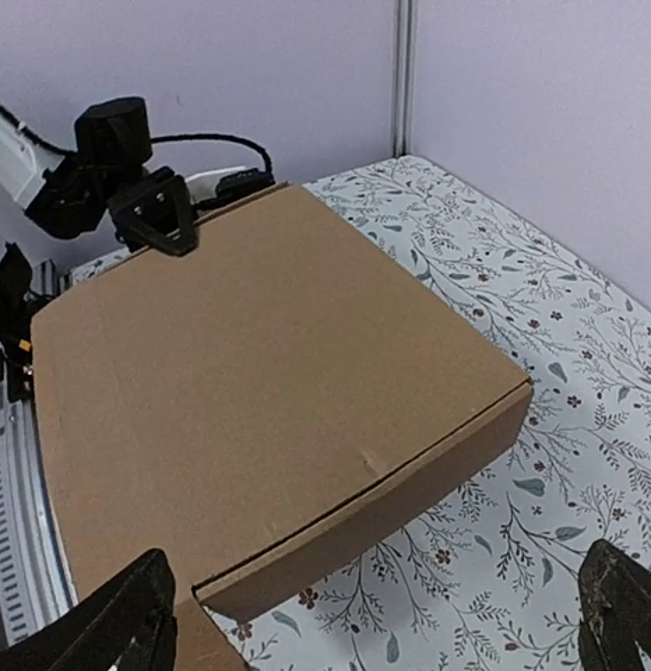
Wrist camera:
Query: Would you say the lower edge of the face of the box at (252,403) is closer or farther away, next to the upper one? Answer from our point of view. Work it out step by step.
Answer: Normal (right, down, forward): [-0.15, -0.67, -0.73]
Result: Closer
